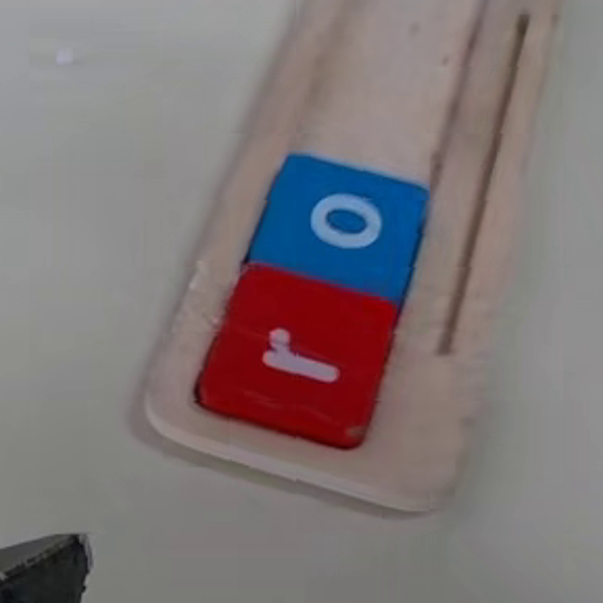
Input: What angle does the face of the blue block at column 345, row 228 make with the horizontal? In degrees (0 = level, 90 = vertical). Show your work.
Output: Normal (right, down, forward): x=0.08, y=-0.61, z=-0.79
Up: x=0.03, y=-0.63, z=-0.78
Result: 3 degrees.
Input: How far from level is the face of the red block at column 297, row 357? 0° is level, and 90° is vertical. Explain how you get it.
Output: Normal (right, down, forward): x=0.08, y=-0.60, z=-0.79
Up: x=0.03, y=-0.63, z=-0.78
Result: 3 degrees.
